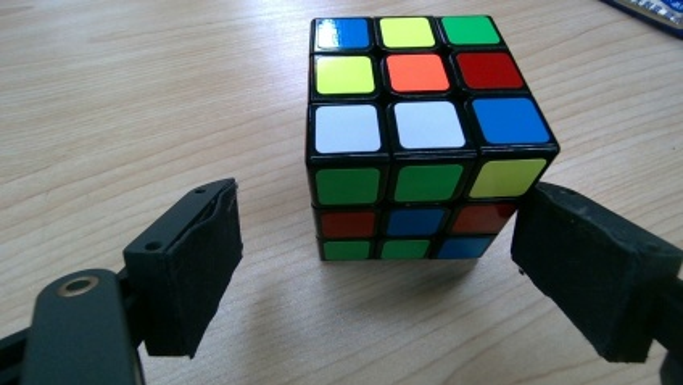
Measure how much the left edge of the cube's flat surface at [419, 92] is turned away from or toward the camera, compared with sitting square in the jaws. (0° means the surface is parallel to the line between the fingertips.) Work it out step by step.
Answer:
Normal (right, down, forward): [0.00, -0.49, -0.87]
Line between the fingertips: [1.00, 0.00, 0.00]
Result: 0 degrees.
